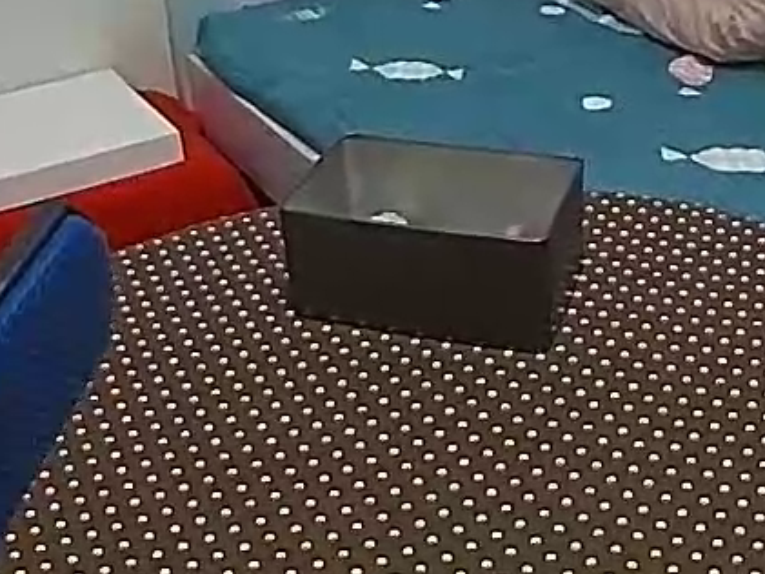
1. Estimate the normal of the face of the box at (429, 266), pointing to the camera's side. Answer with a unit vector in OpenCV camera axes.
x=-0.34, y=0.54, z=-0.77
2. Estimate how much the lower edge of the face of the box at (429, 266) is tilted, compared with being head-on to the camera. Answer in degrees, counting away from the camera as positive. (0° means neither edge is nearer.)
33
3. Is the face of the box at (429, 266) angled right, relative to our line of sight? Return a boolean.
false
